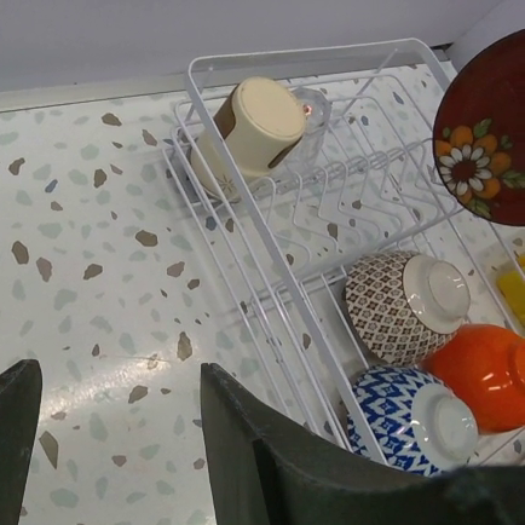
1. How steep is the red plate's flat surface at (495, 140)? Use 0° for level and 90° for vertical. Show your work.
Normal (right, down, forward): (-0.70, 0.21, -0.68)
Up: (0.53, -0.38, -0.76)
Result: 86 degrees
